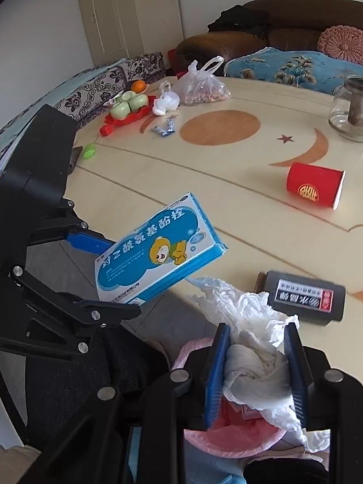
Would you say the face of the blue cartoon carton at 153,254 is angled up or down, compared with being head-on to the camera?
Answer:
up
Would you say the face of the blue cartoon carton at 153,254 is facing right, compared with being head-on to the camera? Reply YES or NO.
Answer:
NO
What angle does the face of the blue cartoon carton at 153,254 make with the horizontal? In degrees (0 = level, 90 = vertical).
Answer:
11 degrees
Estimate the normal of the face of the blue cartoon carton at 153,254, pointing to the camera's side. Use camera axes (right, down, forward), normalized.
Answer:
(-0.43, -0.45, -0.79)
